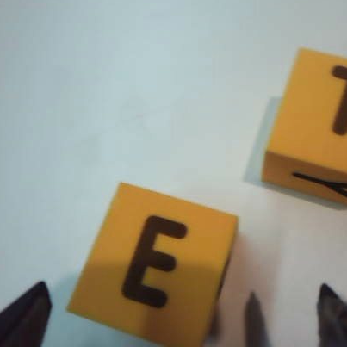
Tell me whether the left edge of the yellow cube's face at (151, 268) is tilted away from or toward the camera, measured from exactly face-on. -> Away from the camera
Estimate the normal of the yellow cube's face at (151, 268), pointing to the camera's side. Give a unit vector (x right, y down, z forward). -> (-0.15, -0.27, -0.95)
